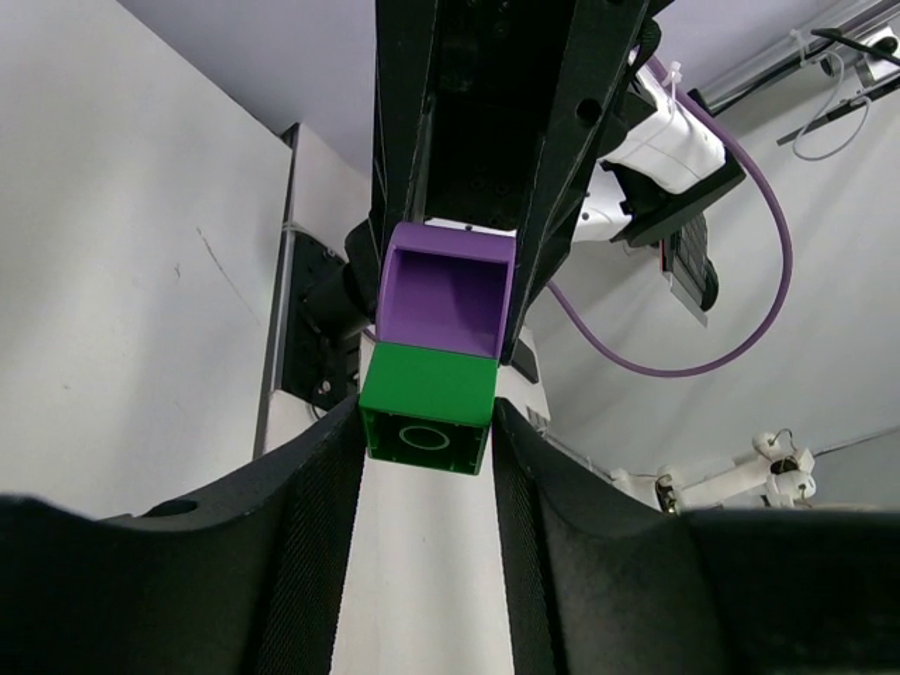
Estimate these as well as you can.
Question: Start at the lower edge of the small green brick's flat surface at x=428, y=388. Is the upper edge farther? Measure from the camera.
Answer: yes

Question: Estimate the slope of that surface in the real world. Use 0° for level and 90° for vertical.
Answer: 56°

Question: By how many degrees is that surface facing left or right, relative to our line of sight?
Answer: 2° left

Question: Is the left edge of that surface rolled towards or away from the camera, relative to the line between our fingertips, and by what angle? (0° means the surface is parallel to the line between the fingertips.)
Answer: 0°

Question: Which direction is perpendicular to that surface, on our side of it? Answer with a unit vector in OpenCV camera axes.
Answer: [0.00, -0.43, -0.90]

